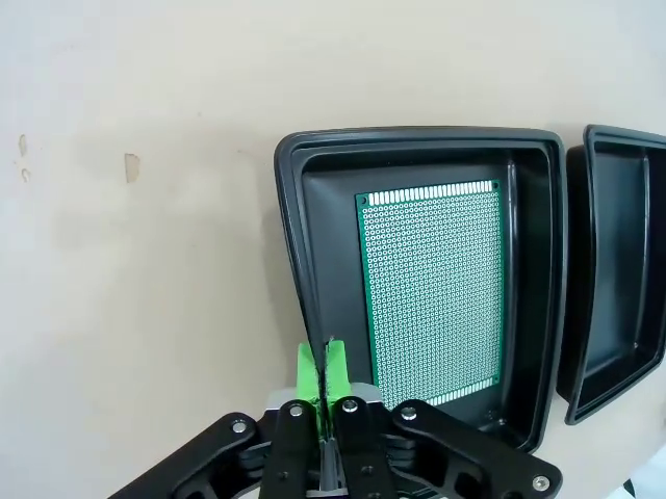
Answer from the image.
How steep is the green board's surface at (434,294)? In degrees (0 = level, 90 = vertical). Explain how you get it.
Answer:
Normal (right, down, forward): x=0.25, y=0.15, z=-0.96
Up: x=0.26, y=0.13, z=-0.96
Result: 2 deg.
